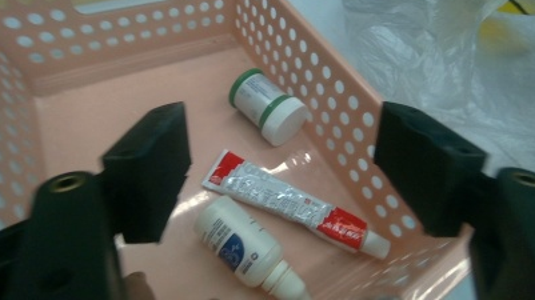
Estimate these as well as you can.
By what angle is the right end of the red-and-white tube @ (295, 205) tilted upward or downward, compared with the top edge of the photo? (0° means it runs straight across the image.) Down by 26 deg
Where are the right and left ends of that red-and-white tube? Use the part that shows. (388, 251) and (212, 164)
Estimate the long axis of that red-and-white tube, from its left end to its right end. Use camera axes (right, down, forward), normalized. [0.88, 0.40, -0.24]
